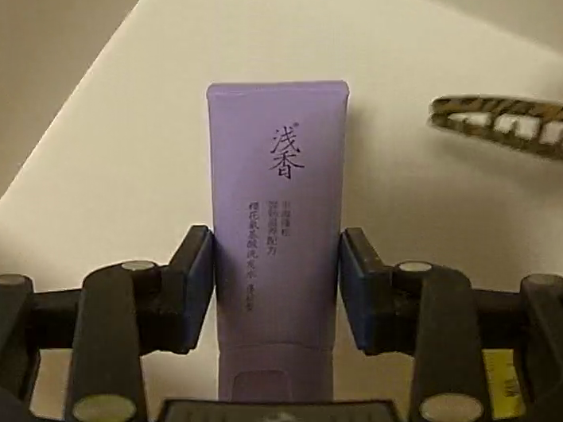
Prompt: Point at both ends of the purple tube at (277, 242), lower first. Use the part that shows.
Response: (275, 402) and (279, 81)

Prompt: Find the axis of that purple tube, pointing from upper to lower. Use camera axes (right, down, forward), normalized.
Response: [-0.01, 0.96, 0.28]

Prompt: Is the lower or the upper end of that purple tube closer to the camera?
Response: the upper end

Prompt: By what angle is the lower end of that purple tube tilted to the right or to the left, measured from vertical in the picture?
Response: to the left by 1 degree

